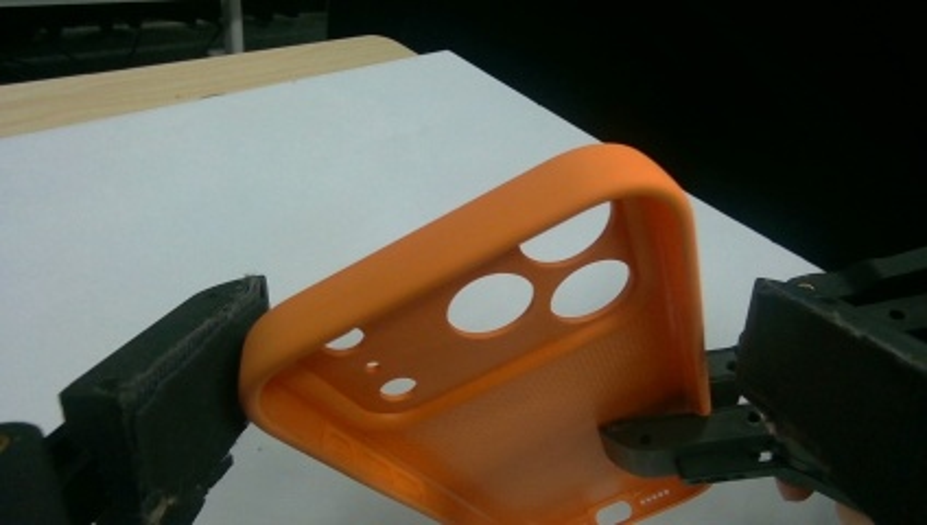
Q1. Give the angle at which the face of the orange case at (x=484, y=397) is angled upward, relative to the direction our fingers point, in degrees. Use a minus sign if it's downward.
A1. -24

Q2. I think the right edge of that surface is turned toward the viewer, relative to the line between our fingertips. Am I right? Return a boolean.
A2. False

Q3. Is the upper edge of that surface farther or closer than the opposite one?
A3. Closer.

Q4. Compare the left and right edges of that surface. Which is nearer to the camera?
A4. The left edge.

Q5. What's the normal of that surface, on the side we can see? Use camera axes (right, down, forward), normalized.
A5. [0.19, 0.65, -0.74]

